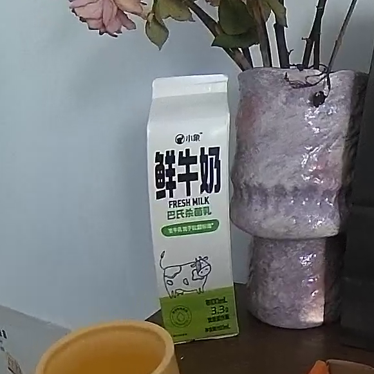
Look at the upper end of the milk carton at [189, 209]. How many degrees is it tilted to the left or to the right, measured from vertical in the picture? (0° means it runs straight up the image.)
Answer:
1° to the left
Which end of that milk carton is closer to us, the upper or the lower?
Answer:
the upper end
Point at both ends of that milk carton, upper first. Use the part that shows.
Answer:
[194, 75] and [200, 342]
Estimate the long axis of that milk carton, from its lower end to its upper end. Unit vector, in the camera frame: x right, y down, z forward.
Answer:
[-0.04, -0.99, -0.14]
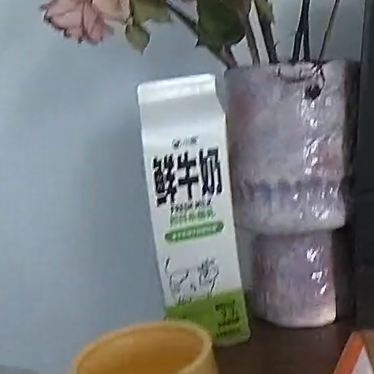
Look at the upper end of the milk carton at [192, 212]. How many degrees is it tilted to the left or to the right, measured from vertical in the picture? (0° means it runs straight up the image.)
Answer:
6° to the left
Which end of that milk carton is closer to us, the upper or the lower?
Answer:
the upper end
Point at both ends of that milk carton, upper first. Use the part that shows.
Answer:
[183, 77] and [212, 347]
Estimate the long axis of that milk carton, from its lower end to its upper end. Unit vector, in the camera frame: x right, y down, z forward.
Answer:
[-0.12, -0.98, -0.13]
